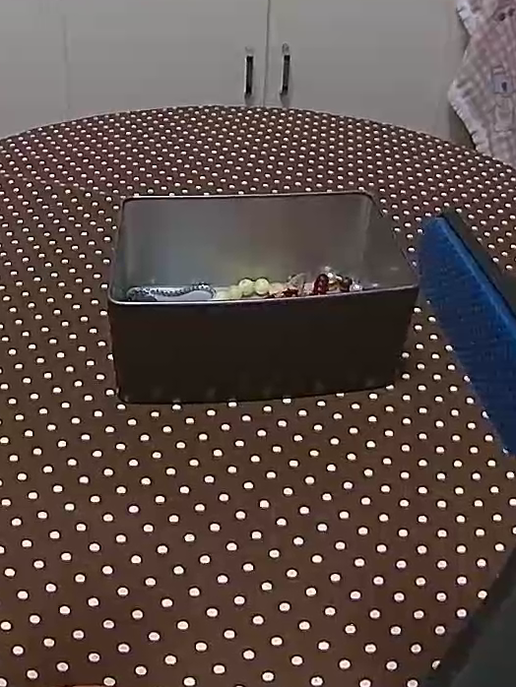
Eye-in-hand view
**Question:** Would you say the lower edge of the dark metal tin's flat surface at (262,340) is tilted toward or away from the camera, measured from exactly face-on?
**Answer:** Away.

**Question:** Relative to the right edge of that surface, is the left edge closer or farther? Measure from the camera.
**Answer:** Closer.

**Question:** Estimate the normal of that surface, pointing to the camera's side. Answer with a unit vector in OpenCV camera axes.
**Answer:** x=0.14, y=0.69, z=-0.71

